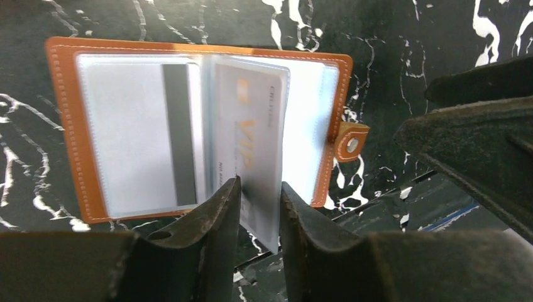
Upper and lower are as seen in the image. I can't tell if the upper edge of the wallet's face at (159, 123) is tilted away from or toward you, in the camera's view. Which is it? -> toward
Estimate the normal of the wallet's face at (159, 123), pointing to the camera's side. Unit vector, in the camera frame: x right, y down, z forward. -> (0.24, 0.36, -0.90)
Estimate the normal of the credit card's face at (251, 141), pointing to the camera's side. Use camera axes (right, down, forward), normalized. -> (-0.74, 0.22, -0.64)
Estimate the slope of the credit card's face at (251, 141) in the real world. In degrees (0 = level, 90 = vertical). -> 65 degrees
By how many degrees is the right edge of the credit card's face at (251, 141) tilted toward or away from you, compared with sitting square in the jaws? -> toward by 49 degrees
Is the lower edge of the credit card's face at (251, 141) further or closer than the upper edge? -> further
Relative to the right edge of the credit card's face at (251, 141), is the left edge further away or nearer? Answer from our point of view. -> further away
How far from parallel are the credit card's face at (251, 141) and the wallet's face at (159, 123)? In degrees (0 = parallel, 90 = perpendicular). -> 62 degrees
